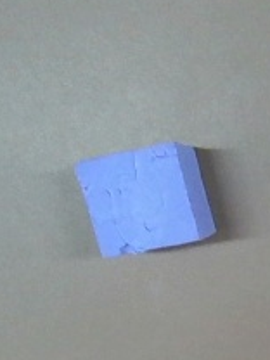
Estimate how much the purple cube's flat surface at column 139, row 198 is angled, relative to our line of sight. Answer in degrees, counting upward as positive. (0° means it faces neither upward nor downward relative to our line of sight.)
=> -3
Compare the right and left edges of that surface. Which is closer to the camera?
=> Right.
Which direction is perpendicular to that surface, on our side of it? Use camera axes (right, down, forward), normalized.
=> x=-0.28, y=0.02, z=-0.96
